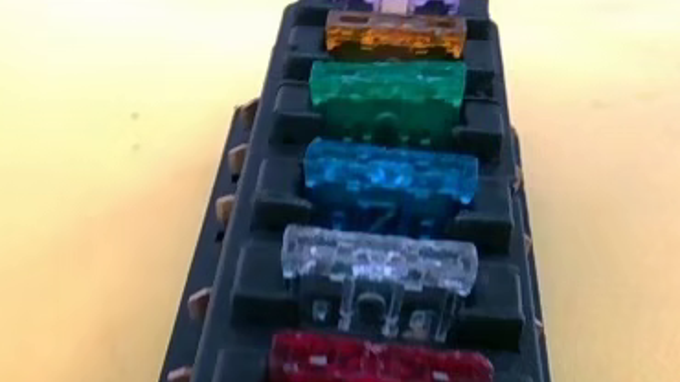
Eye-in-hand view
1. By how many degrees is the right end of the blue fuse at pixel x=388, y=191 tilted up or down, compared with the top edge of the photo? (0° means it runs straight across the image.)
7 degrees down
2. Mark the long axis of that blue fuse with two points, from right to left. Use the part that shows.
x=475, y=201 and x=302, y=181
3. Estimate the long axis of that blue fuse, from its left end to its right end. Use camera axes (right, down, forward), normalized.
x=0.99, y=0.12, z=-0.02
